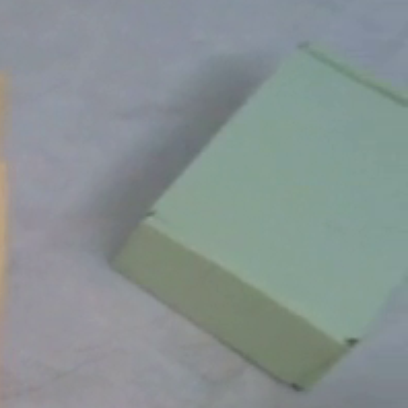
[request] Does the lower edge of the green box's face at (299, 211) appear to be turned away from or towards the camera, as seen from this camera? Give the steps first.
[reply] Normal (right, down, forward): [0.42, -0.58, -0.70]
Result: Towards.
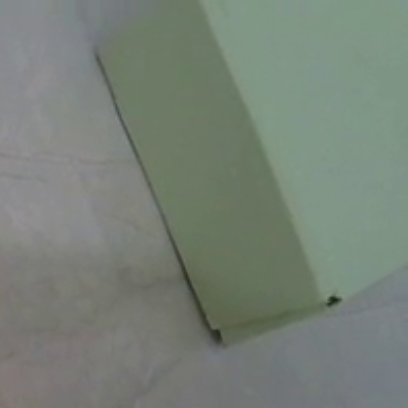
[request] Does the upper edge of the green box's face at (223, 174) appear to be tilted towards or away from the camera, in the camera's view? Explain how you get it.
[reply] Normal (right, down, forward): [-0.60, 0.30, -0.74]
Result: Towards.
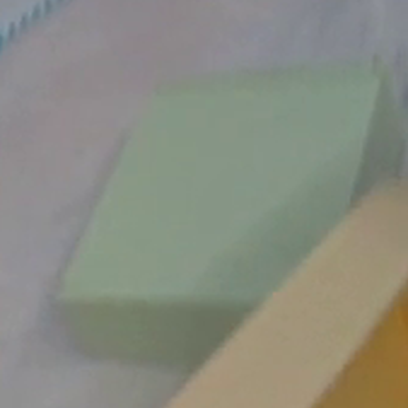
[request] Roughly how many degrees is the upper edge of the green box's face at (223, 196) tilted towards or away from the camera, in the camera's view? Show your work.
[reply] Normal (right, down, forward): [-0.23, -0.74, -0.63]
Result: 50° away.
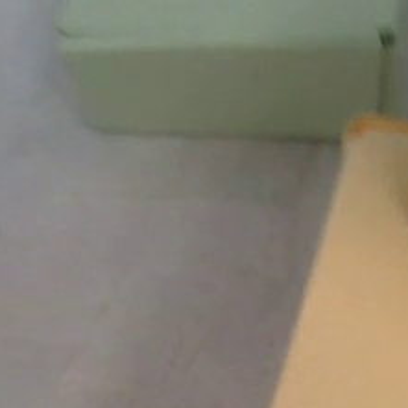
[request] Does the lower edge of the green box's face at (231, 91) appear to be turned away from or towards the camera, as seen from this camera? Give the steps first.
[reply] Normal (right, down, forward): [-0.15, 0.86, -0.50]
Result: Away.
